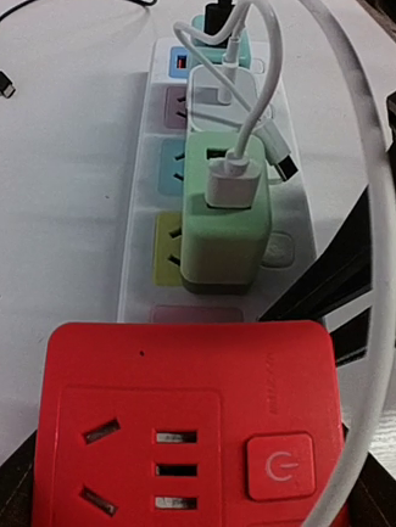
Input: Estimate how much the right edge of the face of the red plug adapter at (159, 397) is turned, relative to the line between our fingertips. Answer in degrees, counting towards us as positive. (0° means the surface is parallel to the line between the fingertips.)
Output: 2
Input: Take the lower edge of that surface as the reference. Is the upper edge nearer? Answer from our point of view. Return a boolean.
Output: false
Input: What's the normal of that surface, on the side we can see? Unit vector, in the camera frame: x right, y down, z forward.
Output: x=-0.03, y=-0.47, z=-0.88
